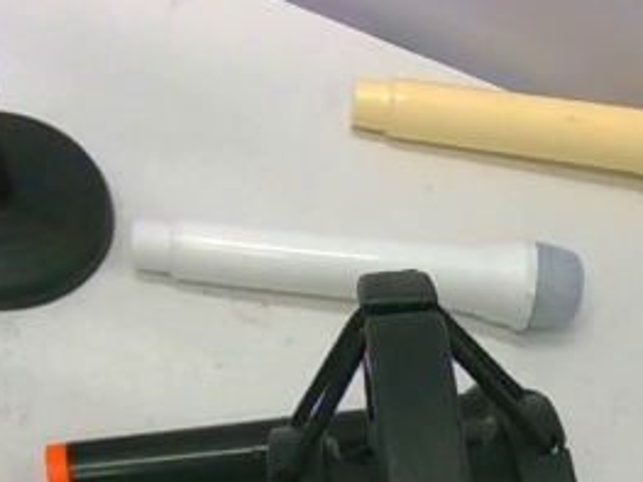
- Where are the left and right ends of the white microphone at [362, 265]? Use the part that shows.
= [130, 248] and [583, 282]
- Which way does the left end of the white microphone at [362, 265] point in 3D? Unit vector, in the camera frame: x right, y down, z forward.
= x=-1.00, y=-0.06, z=0.02
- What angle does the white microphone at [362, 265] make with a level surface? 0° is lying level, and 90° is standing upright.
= 6°.
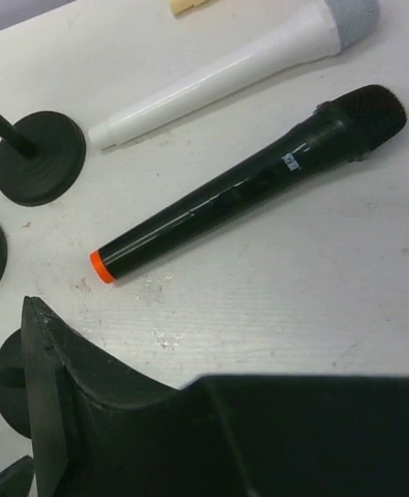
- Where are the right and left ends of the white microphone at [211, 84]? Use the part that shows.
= [377, 2] and [90, 143]
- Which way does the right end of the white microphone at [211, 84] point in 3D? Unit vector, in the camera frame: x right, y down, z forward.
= x=0.93, y=-0.31, z=-0.17
